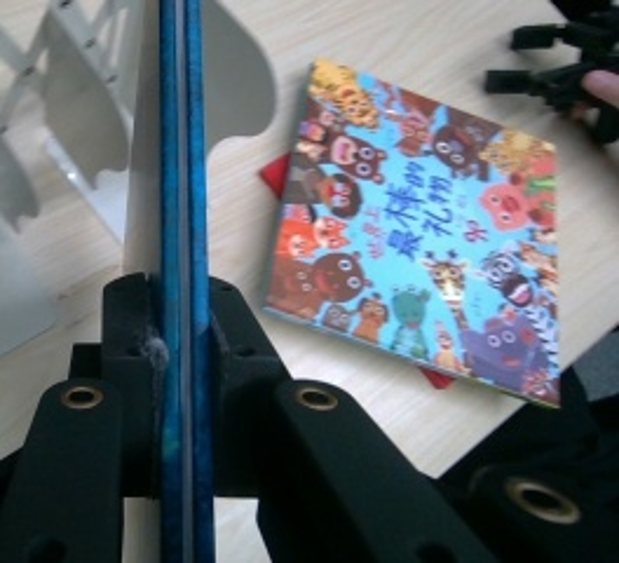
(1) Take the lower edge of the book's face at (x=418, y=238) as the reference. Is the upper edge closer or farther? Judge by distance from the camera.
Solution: farther
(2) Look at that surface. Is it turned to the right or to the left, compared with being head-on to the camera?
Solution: right
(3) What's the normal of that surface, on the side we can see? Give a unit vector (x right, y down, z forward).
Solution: (0.46, -0.32, -0.83)
